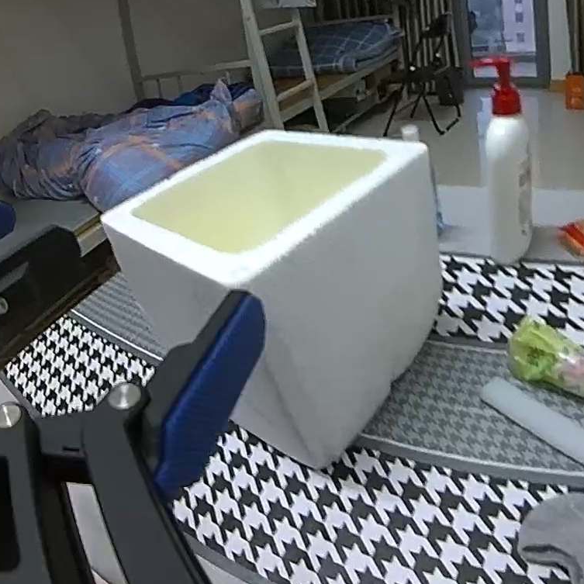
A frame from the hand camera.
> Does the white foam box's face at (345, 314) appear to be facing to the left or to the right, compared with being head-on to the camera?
Right
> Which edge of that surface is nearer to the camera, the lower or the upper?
Upper
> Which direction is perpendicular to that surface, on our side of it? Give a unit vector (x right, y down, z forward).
x=0.72, y=0.25, z=-0.65
